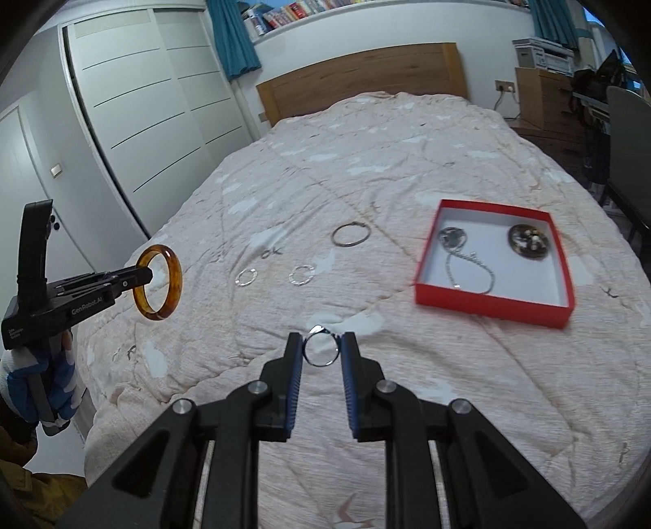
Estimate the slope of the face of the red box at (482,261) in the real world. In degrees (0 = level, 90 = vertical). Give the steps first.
Normal (right, down, forward): [-0.29, -0.73, -0.62]
Up: [-0.28, -0.72, -0.63]
Result: 1°

